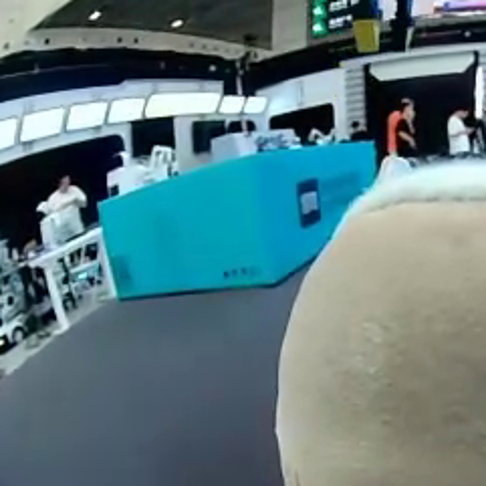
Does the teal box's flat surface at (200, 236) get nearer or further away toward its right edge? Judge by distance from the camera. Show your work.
Normal (right, down, forward): [-0.56, 0.27, -0.78]
Result: nearer
